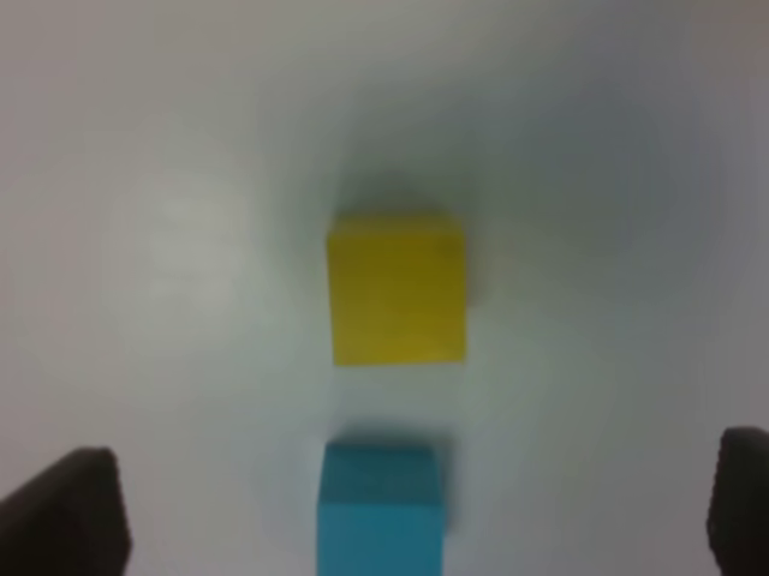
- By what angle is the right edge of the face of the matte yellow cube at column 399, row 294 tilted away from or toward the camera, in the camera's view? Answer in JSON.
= {"direction": "away", "degrees": 3}
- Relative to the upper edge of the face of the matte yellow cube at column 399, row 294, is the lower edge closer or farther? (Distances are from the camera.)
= Farther
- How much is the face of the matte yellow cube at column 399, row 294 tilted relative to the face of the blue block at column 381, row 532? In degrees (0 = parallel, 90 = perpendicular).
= 2 degrees
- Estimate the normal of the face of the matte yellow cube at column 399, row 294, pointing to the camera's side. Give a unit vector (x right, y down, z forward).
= x=0.03, y=0.18, z=-0.98
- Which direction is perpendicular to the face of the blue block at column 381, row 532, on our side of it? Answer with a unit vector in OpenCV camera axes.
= x=0.05, y=0.22, z=-0.97
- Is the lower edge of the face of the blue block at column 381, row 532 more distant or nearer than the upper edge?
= More distant
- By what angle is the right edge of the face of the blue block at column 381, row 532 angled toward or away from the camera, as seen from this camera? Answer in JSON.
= {"direction": "away", "degrees": 3}
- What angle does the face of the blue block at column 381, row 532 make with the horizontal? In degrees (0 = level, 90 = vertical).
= 1 degree
